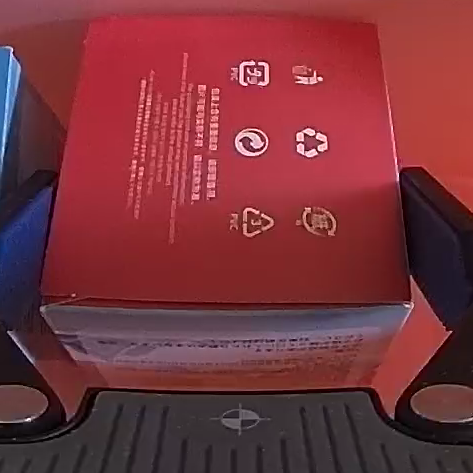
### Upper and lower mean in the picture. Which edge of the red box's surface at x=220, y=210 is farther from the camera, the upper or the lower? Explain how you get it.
Normal (right, down, forward): (0.02, -0.44, -0.90)
Result: Upper

